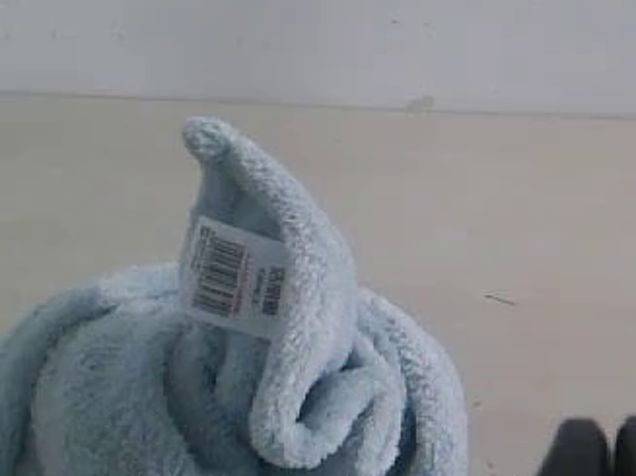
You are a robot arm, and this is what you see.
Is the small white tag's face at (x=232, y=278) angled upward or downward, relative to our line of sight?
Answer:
Downward.
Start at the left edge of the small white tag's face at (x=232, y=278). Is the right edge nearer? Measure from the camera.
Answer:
Yes.
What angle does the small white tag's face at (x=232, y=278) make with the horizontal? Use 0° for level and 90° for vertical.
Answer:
70°.
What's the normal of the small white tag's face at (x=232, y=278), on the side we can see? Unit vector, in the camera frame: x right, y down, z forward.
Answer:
x=-0.47, y=0.17, z=-0.87
